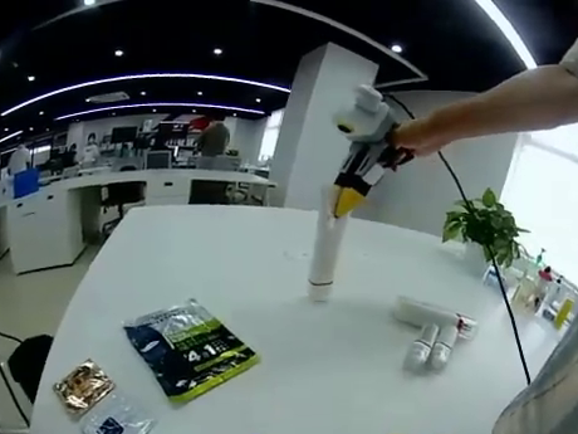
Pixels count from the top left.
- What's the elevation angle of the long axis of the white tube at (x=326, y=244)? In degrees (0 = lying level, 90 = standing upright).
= 83 degrees
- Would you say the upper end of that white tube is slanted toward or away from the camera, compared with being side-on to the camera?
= toward
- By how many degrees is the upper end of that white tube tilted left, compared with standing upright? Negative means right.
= 7
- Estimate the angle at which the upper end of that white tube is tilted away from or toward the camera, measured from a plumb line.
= away by 1 degree
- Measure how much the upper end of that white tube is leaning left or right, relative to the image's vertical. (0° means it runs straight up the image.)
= right by 7 degrees
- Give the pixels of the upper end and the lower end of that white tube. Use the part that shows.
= (x=333, y=187) and (x=319, y=301)
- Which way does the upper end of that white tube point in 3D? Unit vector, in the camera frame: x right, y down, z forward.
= x=0.07, y=-0.98, z=-0.17
